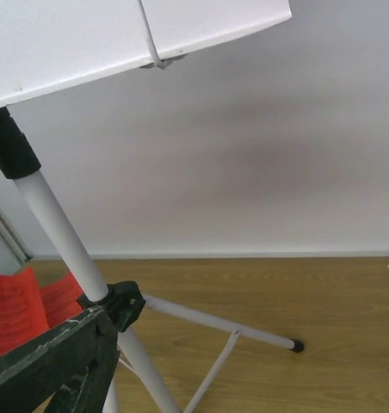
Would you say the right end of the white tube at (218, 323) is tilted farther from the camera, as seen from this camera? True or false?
true
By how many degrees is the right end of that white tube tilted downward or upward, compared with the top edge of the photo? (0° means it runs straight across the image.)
down by 17 degrees
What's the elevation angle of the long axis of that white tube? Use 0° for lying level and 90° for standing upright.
55 degrees
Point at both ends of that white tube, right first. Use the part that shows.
(294, 345) and (141, 299)
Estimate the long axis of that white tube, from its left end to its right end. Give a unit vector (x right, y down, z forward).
x=0.73, y=0.44, z=0.52
